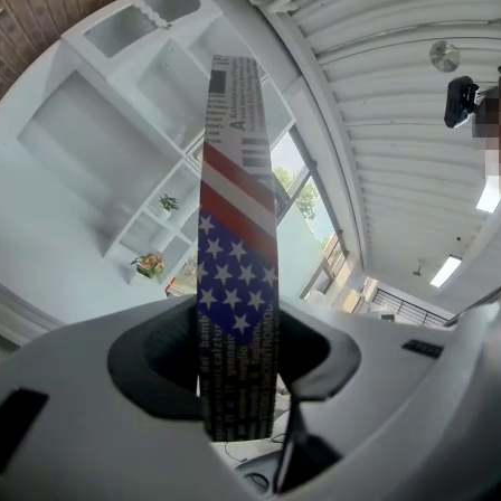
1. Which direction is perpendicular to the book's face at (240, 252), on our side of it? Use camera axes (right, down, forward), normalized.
[0.13, -0.04, -0.99]
